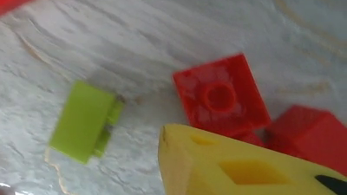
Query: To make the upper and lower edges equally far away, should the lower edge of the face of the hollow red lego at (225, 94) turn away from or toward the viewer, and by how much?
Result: turn it toward the viewer by 7°
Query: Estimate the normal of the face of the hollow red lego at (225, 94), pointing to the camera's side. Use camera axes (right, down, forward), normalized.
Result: (0.05, 0.13, -0.99)
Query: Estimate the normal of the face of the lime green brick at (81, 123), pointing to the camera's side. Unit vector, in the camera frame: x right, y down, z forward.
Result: (0.07, 0.05, -1.00)
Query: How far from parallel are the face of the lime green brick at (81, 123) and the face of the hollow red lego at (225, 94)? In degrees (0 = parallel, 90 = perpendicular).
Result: 5°
